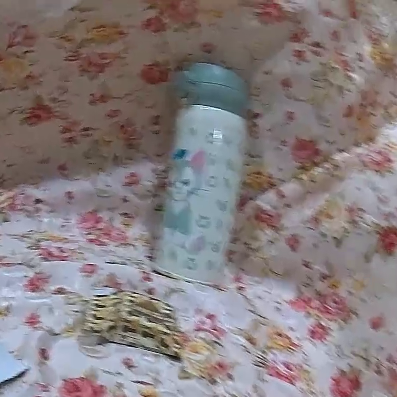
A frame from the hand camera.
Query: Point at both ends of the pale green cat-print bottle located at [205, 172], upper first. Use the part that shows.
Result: [216, 65] and [184, 278]
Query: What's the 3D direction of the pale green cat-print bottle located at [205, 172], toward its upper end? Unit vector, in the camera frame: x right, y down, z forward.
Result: [0.22, -0.98, 0.03]
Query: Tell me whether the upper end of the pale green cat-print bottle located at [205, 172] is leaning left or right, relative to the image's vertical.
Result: Right
